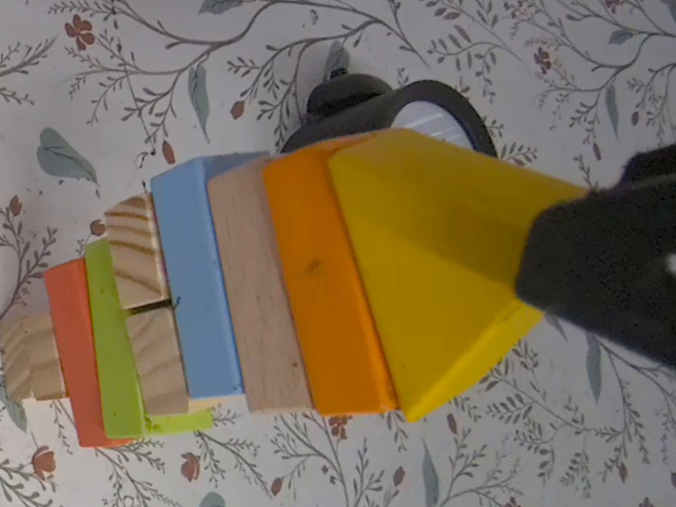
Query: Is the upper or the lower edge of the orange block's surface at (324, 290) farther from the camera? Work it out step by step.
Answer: Normal (right, down, forward): x=-0.44, y=0.10, z=-0.89
Result: lower
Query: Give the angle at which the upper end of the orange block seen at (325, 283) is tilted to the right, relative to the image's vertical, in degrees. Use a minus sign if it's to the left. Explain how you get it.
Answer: Ends: upper (292, 152); lower (357, 416)
Result: -14
